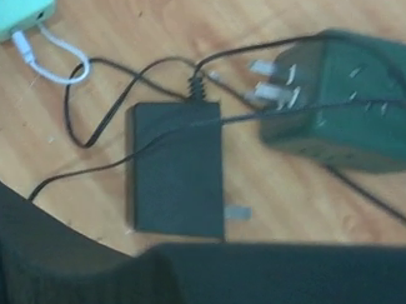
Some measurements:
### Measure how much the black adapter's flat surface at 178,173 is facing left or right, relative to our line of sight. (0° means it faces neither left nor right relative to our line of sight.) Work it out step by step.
Normal (right, down, forward): x=0.24, y=-0.03, z=-0.97
Result: 12° right

